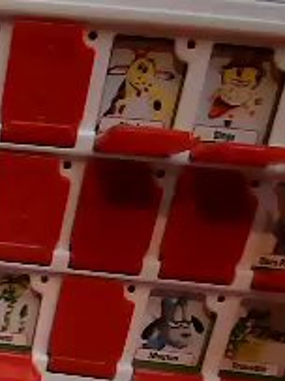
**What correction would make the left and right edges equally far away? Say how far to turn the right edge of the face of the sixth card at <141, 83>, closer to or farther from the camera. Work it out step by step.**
Normal (right, down, forward): [0.23, 0.20, -0.95]
Result: Turn it closer to the camera by 13°.

